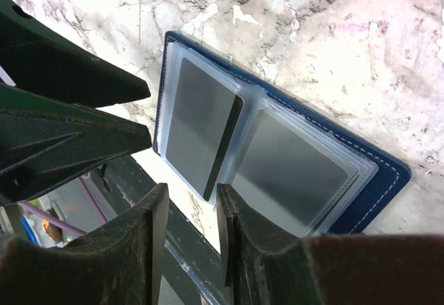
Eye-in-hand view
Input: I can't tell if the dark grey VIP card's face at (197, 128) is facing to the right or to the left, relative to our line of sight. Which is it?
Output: to the left
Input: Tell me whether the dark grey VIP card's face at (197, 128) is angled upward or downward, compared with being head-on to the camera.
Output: downward
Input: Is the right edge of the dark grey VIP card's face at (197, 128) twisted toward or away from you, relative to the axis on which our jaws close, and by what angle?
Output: toward me by 47 degrees
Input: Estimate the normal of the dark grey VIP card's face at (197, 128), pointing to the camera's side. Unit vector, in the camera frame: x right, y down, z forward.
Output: x=-0.68, y=0.30, z=-0.67
